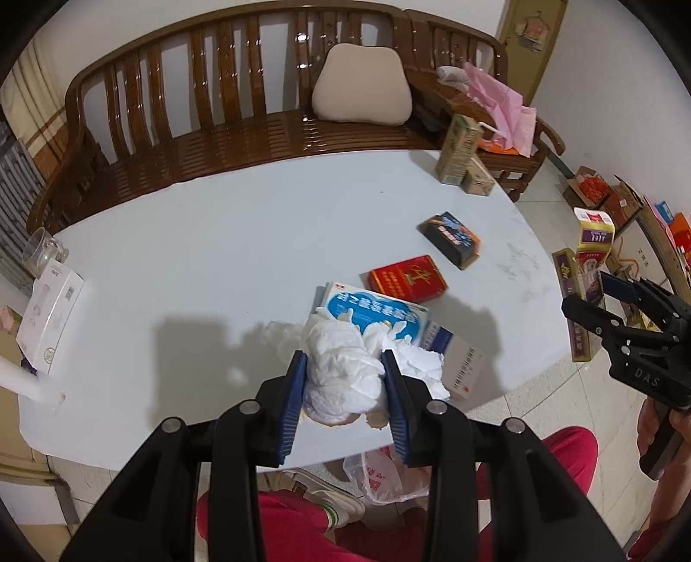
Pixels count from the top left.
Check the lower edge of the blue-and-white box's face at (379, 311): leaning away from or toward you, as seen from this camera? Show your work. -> Normal (right, down, forward): (-0.12, -0.42, -0.90)
Result: toward
